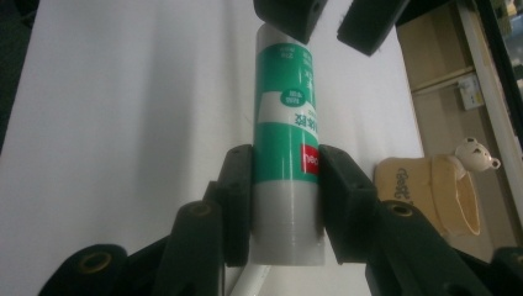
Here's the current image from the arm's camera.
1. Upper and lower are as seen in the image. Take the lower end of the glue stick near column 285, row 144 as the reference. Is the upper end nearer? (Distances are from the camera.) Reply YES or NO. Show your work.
Ends: upper column 284, row 23; lower column 286, row 265
Axis, lower to upper (right, down, forward): x=0.02, y=-0.93, z=0.36
Result: NO
